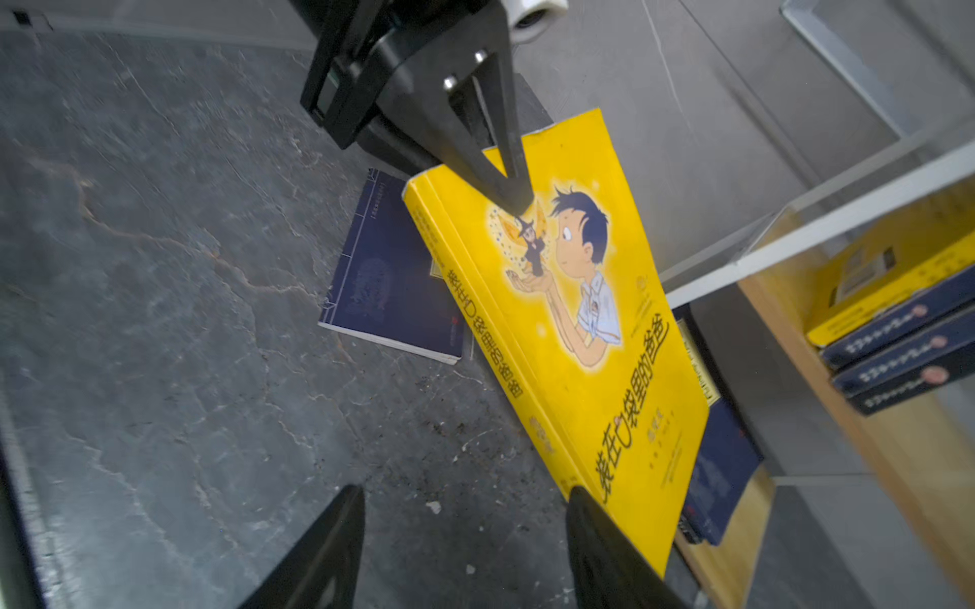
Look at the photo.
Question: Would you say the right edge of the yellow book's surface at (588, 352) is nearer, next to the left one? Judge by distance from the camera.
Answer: no

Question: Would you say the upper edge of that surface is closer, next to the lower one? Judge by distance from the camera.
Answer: no

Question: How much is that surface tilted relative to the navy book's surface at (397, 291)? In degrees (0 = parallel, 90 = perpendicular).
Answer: 18 deg

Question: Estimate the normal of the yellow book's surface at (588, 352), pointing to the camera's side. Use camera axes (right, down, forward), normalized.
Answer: [0.62, -0.20, -0.76]

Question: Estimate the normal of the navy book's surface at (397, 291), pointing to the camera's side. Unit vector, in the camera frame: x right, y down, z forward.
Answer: [0.43, -0.46, -0.78]

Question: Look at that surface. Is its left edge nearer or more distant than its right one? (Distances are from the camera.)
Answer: nearer

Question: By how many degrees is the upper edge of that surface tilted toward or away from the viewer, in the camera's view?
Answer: 30 deg away

